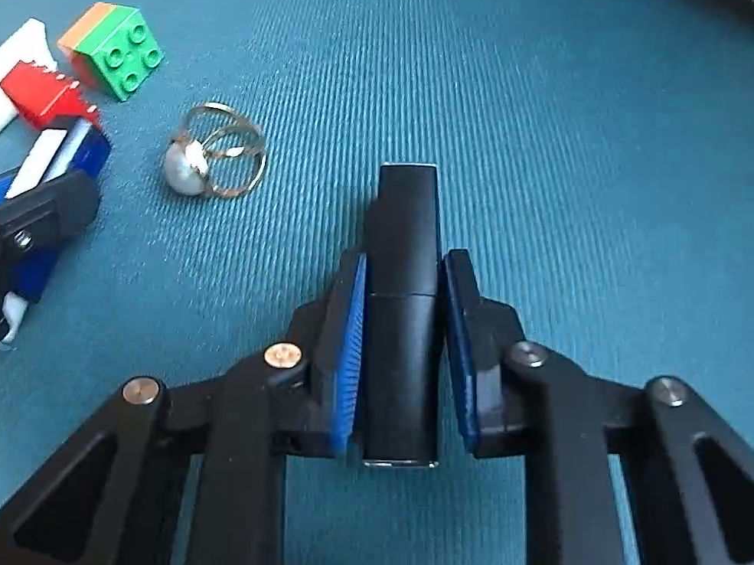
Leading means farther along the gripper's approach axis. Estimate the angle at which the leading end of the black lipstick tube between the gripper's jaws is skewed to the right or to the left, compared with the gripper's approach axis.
2° to the right

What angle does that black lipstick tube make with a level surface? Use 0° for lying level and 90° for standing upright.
4°

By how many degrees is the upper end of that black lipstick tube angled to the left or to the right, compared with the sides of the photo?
2° to the right

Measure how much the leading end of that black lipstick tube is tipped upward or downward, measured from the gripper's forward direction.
34° upward

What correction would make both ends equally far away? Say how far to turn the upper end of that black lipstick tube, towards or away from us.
turn it 23° towards us

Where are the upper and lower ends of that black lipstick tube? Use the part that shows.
x=407, y=163 and x=395, y=467

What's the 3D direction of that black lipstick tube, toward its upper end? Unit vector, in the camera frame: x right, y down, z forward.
(0.07, -0.91, 0.41)

